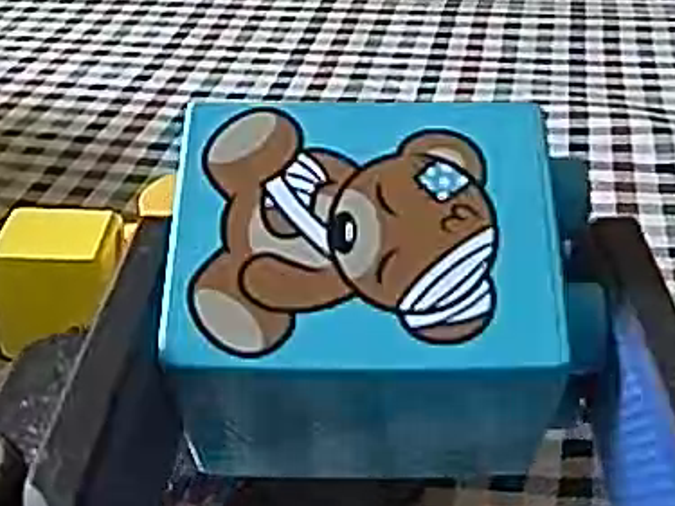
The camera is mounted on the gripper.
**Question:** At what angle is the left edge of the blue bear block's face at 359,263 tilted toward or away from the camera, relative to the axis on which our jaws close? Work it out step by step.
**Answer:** Normal (right, down, forward): (-0.04, -0.52, -0.86)
Line between the fingertips: (1.00, 0.01, -0.03)
Result: away by 1°

